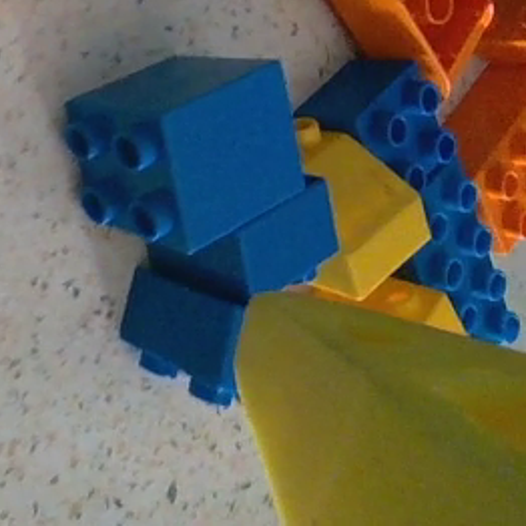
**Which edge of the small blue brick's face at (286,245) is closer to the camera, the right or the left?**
Left

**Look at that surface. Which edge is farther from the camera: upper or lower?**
Lower

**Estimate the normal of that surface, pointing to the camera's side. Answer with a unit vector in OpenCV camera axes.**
(0.76, 0.21, -0.61)

